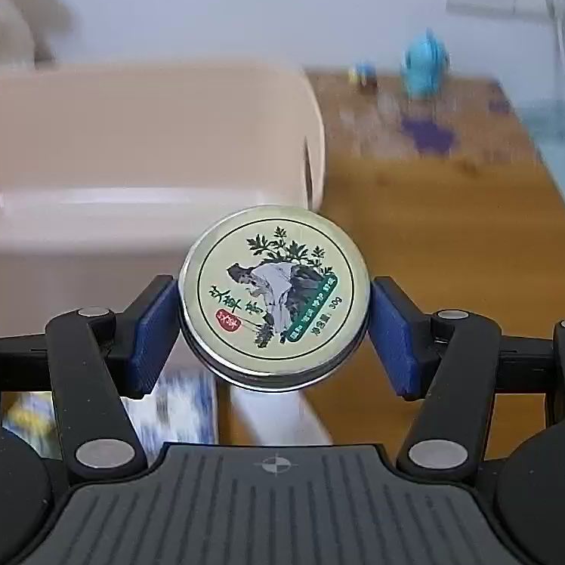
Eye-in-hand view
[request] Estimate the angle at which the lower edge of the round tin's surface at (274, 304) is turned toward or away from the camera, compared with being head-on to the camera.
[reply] toward the camera by 25°
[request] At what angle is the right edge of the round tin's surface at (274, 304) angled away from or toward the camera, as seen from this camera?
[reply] toward the camera by 2°
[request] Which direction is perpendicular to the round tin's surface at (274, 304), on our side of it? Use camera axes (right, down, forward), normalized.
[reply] x=-0.02, y=-0.45, z=-0.89
